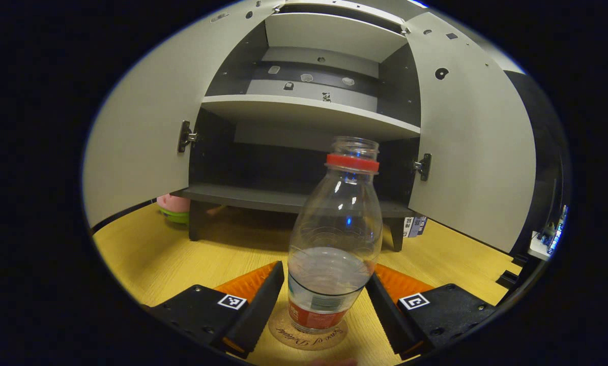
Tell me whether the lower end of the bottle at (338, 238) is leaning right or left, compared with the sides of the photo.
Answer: left
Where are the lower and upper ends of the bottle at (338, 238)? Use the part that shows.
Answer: (314, 334) and (354, 137)
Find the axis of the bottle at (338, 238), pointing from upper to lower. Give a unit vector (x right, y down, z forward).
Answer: x=-0.14, y=0.99, z=-0.02
